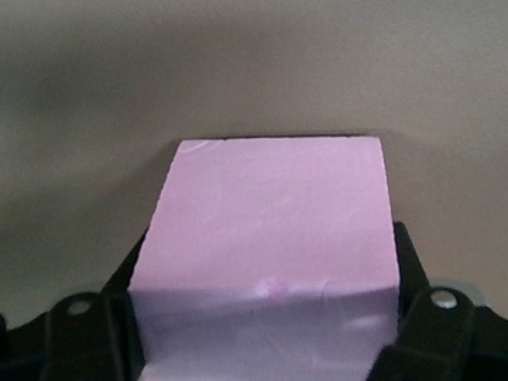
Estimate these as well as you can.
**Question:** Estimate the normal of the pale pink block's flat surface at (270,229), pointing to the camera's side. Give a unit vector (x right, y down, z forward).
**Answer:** [-0.06, -0.80, -0.59]

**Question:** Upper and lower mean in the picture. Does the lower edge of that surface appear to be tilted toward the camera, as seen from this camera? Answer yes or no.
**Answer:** yes

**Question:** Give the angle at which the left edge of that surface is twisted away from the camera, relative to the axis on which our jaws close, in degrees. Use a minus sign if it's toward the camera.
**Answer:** 0

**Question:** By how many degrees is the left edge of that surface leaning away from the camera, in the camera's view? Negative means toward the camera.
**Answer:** 5

